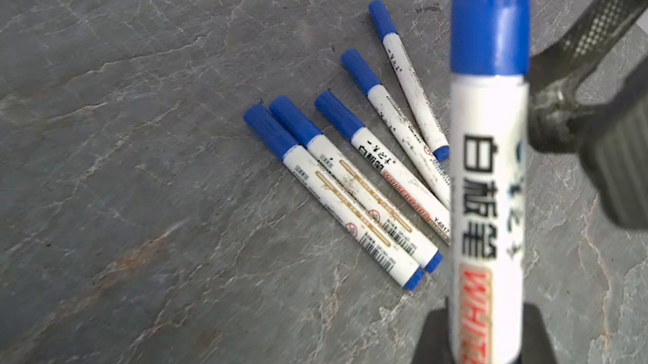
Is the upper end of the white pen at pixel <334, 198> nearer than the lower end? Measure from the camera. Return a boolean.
False
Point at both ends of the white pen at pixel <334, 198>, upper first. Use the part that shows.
<249, 108> and <417, 285>
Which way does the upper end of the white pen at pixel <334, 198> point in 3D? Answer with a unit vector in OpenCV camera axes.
[-0.68, -0.70, 0.24]
